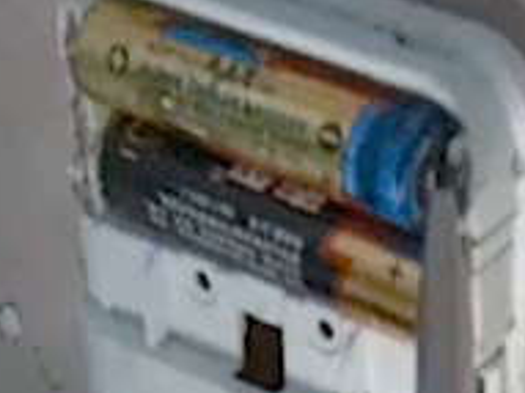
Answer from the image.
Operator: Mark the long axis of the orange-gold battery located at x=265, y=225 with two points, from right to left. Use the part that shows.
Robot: x=428, y=290 and x=97, y=159
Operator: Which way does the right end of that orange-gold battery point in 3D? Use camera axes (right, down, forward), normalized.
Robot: [0.83, 0.28, -0.48]
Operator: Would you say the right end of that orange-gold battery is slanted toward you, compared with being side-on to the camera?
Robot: Yes.
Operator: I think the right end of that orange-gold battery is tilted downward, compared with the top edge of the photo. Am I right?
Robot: Yes.
